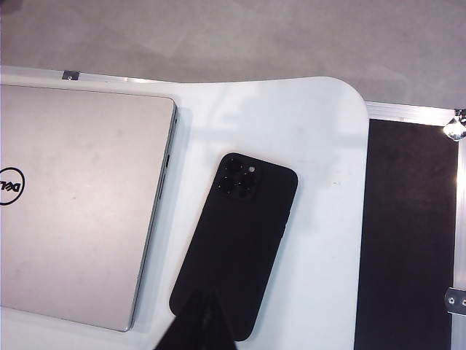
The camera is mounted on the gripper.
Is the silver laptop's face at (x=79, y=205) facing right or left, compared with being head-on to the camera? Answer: Left.
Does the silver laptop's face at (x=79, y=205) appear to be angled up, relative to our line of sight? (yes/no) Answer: Yes.
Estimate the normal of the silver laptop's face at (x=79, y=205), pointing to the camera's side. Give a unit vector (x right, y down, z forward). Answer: [-0.15, -0.24, -0.96]
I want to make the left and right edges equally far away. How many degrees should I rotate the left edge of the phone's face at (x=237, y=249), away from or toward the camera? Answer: Turn it 1° toward the camera.
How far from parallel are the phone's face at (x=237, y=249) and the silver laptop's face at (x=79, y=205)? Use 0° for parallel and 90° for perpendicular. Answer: 6°.
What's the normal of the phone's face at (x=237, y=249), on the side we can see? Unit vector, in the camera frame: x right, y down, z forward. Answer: [-0.04, -0.22, -0.97]
